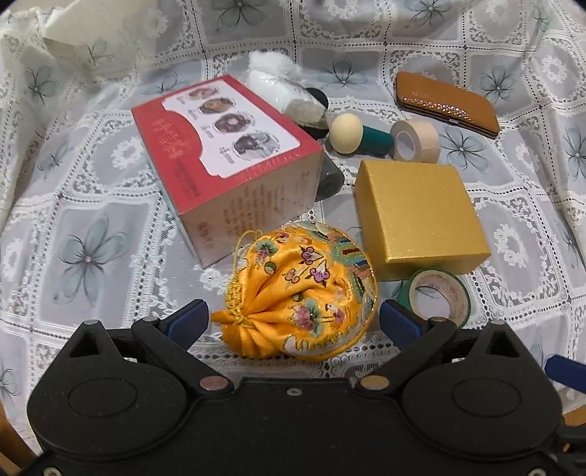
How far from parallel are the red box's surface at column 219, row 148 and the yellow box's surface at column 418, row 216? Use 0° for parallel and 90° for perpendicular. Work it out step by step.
Normal (right, down, forward): (0.07, -0.52, -0.85)
Other normal: (0.01, -0.47, -0.88)
Result: 5°
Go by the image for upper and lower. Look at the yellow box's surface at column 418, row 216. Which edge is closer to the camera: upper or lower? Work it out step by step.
Normal (right, down, forward): (0.01, -0.47, -0.88)
Result: Lower
